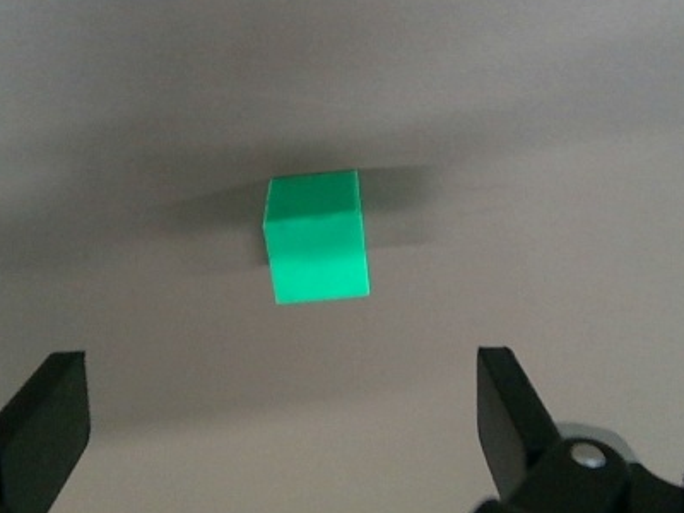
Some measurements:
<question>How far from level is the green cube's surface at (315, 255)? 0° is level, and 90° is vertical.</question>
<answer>5°</answer>
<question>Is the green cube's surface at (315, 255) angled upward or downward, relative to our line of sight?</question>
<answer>downward</answer>
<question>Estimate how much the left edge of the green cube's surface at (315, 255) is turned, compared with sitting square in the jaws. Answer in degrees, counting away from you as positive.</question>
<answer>2</answer>
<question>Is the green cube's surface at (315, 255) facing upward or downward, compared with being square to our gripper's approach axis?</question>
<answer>downward</answer>
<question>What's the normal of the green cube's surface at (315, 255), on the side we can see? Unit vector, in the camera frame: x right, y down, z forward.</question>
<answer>(0.00, 0.48, -0.88)</answer>
